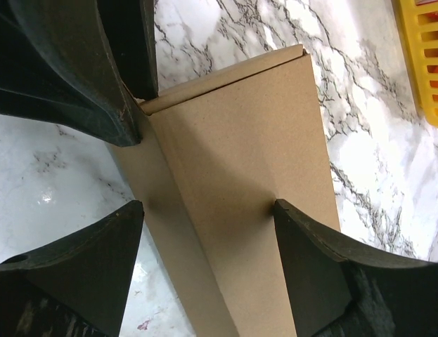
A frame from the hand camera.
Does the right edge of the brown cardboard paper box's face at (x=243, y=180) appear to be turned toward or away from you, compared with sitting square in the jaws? Away from me
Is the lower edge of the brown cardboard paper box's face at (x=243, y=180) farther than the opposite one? Yes
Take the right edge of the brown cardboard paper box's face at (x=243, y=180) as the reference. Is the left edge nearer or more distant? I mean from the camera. Nearer
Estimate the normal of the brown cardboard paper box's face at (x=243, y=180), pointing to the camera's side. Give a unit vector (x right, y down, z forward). x=0.49, y=0.17, z=-0.86
